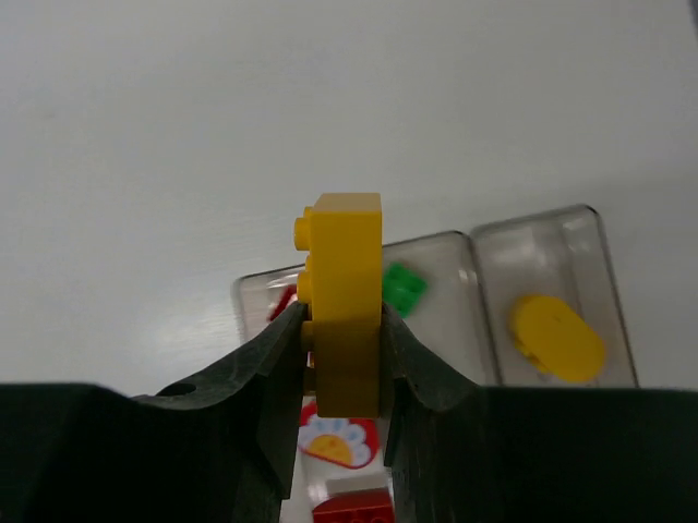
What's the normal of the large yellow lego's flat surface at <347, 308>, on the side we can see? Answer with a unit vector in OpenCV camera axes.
[-0.04, 0.28, -0.96]
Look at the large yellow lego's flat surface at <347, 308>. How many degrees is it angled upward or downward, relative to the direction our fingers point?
Up by 34°
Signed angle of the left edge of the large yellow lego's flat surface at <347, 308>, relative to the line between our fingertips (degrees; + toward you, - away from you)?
0
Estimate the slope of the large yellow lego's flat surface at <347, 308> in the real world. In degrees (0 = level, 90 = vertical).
20°
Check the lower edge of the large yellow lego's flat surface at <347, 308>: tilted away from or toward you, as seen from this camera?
Away
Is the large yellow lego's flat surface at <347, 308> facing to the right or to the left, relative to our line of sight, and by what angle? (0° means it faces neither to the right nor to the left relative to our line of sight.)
Left by 2°
